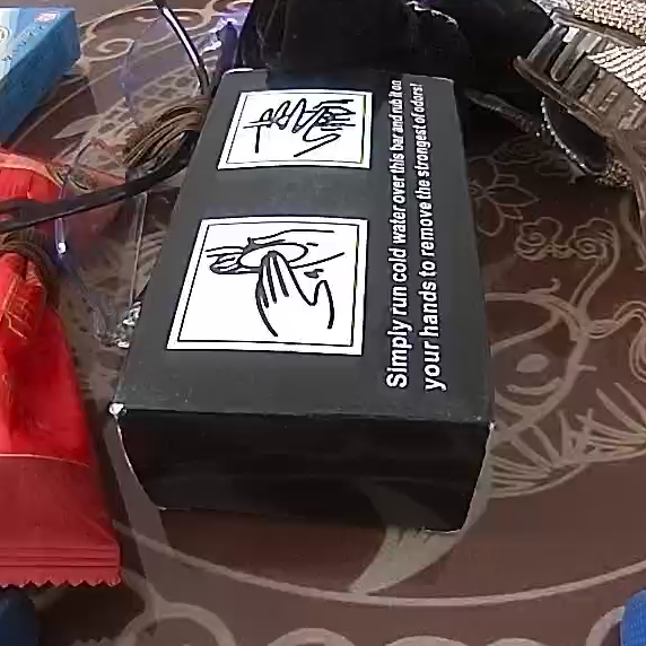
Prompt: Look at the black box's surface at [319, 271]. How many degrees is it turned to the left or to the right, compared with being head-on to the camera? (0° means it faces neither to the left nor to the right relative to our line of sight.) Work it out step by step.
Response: Normal (right, down, forward): (-0.01, -0.65, -0.76)
Result: Left by 2 degrees

